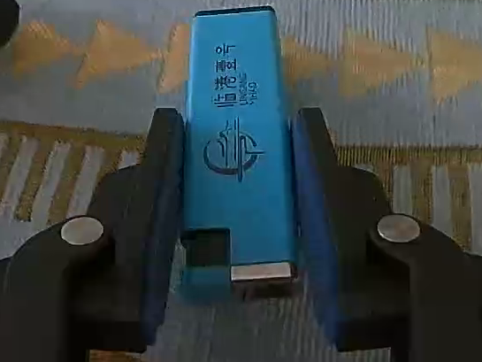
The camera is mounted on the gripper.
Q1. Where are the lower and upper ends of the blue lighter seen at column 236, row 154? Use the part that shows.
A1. column 236, row 299 and column 235, row 7

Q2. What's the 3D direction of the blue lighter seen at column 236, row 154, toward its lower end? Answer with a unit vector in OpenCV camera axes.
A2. (0.01, 0.88, -0.47)

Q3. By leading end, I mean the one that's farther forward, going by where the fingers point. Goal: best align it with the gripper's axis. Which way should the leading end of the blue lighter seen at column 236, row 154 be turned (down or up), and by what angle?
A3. turn it down by 27 deg

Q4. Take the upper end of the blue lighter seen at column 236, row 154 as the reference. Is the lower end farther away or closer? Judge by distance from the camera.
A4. closer

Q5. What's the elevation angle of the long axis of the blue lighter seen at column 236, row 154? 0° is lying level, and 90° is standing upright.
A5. 6 deg

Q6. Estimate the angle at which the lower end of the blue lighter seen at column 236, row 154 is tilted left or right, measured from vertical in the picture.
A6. 0 deg

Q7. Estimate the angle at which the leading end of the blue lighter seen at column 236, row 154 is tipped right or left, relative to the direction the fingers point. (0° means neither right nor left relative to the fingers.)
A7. 0 deg

